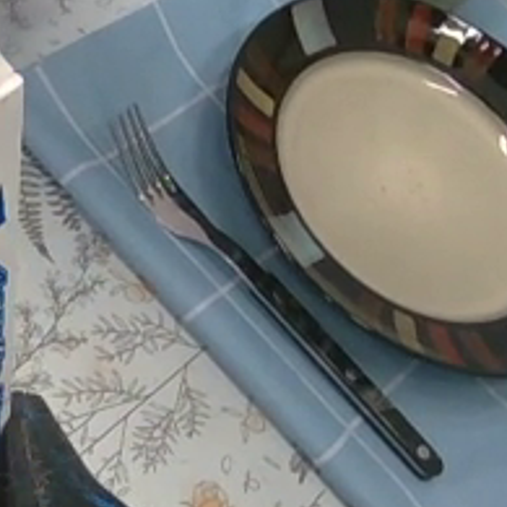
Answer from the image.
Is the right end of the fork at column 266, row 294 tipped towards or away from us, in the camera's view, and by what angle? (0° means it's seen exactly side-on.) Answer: Towards us by 1°
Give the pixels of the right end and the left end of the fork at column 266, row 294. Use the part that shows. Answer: column 442, row 470 and column 104, row 132
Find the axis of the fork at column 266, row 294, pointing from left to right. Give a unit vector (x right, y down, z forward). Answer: x=0.70, y=0.71, z=-0.05
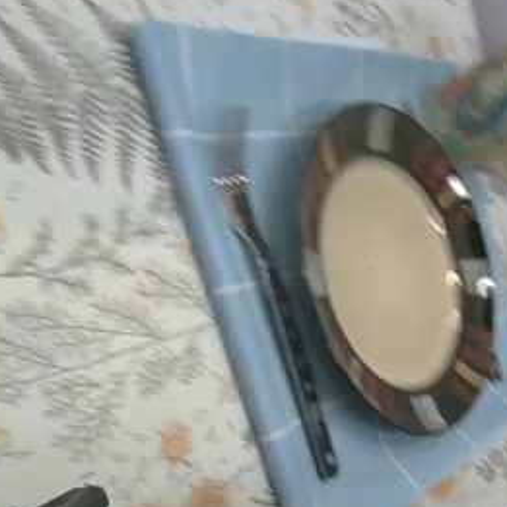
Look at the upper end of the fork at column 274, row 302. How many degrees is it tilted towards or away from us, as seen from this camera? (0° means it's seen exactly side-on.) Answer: 0°
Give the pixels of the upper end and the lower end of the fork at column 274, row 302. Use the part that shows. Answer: column 209, row 115 and column 335, row 476
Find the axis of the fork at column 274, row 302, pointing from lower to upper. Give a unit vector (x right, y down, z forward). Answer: x=-0.33, y=-0.94, z=0.06
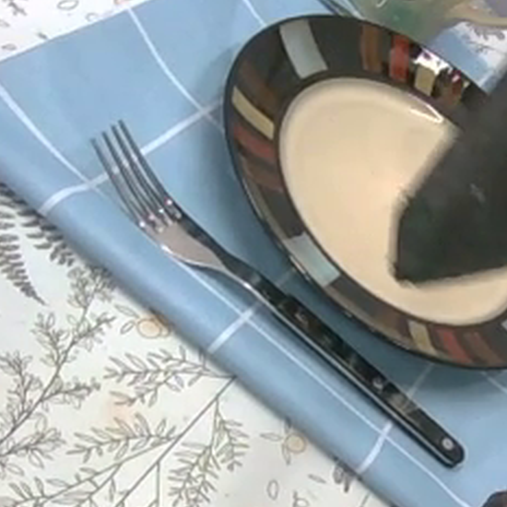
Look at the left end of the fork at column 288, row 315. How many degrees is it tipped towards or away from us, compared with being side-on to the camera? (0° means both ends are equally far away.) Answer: 0°
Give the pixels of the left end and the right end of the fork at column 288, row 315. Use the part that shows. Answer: column 82, row 151 and column 465, row 456
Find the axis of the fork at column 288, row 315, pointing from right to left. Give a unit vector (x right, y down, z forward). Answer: x=-0.77, y=-0.64, z=0.07
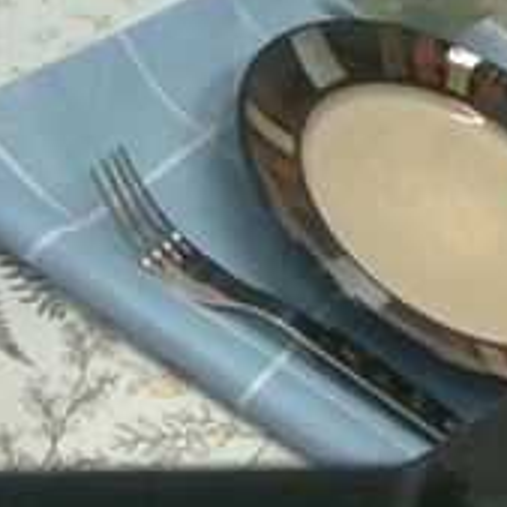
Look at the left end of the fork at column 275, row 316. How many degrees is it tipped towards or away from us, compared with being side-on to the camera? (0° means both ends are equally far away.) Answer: Away from us by 4°
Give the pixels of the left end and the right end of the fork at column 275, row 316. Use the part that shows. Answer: column 75, row 190 and column 460, row 431
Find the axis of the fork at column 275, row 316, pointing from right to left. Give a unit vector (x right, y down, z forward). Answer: x=-0.82, y=-0.56, z=0.10
